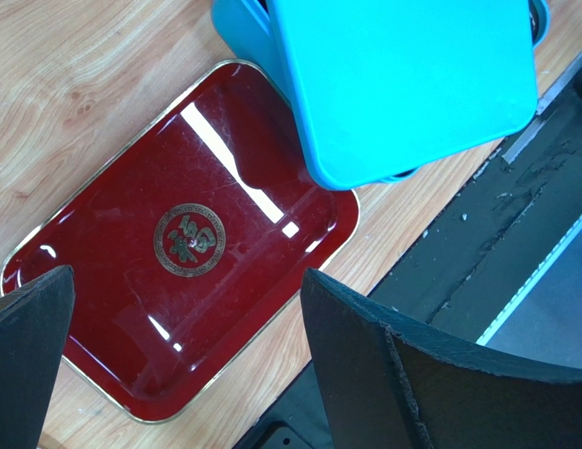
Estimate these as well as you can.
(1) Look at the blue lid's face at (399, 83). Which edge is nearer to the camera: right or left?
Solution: left
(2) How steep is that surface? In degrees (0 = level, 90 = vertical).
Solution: 3 degrees
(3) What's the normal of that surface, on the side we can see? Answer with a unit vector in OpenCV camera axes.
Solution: [0.40, 0.09, -0.91]
